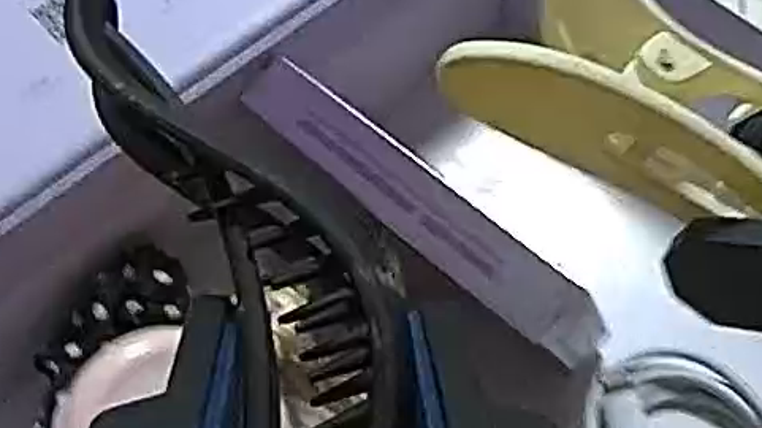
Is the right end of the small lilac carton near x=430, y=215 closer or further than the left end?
Closer.
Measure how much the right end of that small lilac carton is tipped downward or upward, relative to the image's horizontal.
39 degrees downward.
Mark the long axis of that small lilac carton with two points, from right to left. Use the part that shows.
x=601, y=352 and x=258, y=76
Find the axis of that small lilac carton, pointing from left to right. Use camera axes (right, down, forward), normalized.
(0.69, 0.58, -0.43)
